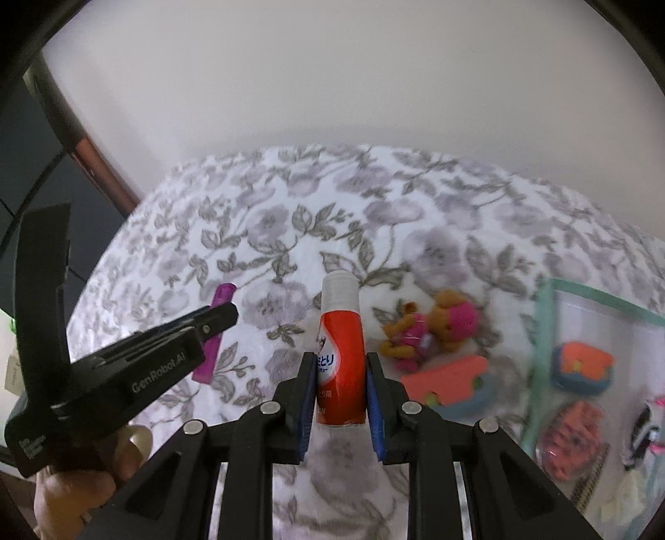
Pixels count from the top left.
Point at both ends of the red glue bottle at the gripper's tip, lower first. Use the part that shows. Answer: (x=343, y=425) and (x=339, y=270)
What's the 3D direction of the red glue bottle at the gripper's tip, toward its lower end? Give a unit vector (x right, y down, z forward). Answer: x=0.01, y=0.83, z=-0.56
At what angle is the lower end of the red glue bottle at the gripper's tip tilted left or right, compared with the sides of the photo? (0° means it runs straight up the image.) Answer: Right by 1 degree.
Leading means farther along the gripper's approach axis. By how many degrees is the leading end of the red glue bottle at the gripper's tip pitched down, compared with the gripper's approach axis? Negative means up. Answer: -46
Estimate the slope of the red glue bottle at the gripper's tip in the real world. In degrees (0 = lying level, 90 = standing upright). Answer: 0 degrees.
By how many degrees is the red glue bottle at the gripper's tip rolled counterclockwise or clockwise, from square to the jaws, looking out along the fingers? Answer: Counterclockwise by 1 degree.
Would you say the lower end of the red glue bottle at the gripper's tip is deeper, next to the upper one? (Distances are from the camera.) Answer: Nope.
